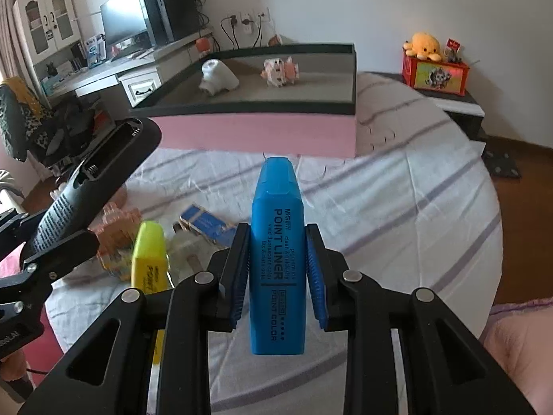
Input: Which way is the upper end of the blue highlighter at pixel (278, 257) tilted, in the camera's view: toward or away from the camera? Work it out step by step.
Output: Ends: upper (278, 156); lower (277, 355)
Axis, lower to upper (right, down, forward): (0.01, -0.93, 0.38)
Result: away from the camera
